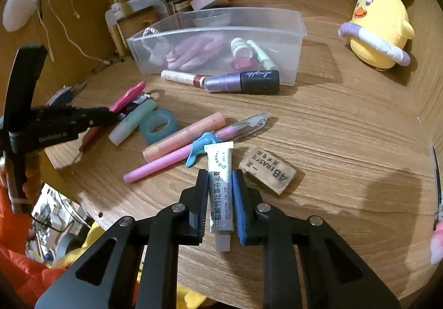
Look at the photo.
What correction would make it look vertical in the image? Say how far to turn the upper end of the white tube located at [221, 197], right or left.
Turn it right by 2 degrees
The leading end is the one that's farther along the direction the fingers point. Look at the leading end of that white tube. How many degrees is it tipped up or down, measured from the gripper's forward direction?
Up by 41 degrees
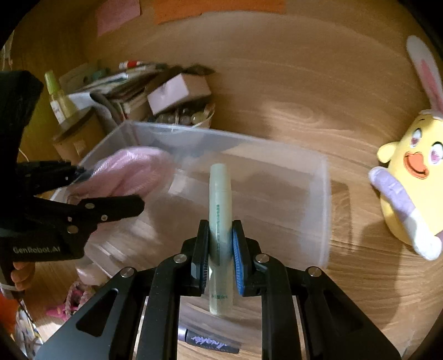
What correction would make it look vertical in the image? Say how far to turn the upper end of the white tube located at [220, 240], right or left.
0 degrees
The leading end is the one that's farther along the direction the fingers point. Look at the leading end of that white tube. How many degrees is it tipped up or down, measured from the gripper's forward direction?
Up by 53 degrees
